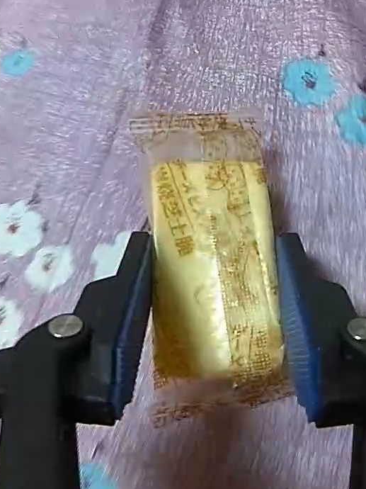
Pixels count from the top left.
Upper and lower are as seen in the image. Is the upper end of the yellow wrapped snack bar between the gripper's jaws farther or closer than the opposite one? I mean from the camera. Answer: farther
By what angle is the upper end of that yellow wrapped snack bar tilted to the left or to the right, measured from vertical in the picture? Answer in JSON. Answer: {"direction": "left", "degrees": 3}
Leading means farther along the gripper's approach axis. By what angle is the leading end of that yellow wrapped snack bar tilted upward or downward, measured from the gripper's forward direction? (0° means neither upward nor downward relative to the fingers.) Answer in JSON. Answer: {"direction": "up", "degrees": 47}
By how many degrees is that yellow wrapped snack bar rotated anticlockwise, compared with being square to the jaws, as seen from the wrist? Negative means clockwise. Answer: 4
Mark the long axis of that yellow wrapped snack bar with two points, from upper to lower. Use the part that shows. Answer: (205, 109) and (222, 409)
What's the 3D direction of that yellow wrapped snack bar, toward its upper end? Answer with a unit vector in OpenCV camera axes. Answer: (-0.03, -0.97, 0.25)
